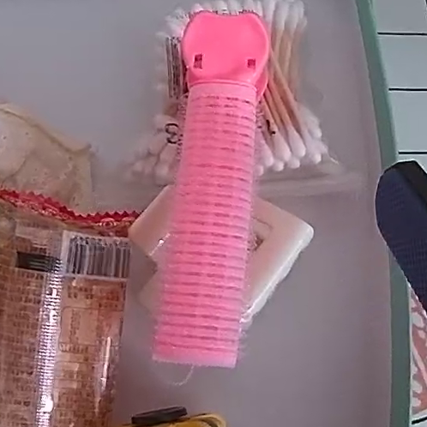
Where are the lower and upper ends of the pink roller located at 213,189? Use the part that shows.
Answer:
189,364 and 230,12
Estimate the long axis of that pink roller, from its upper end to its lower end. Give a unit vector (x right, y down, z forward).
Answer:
[-0.10, 0.96, -0.24]
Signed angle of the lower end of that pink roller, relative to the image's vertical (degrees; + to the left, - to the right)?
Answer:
7
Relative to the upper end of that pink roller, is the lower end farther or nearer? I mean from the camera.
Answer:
Nearer
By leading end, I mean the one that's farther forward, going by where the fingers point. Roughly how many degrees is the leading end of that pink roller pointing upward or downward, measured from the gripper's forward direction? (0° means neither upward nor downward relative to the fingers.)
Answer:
39° up
